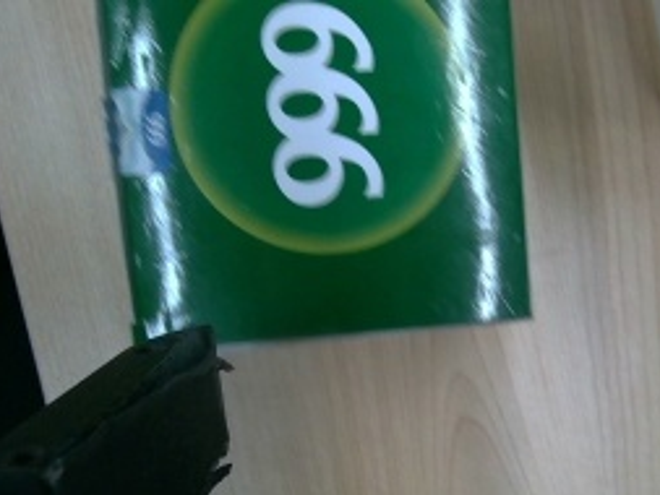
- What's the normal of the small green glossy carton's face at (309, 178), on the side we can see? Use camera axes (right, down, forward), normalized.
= x=-0.11, y=-0.02, z=-0.99
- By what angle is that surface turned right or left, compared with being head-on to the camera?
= 8 degrees left.
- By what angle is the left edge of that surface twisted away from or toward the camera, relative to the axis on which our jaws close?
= 6 degrees toward.
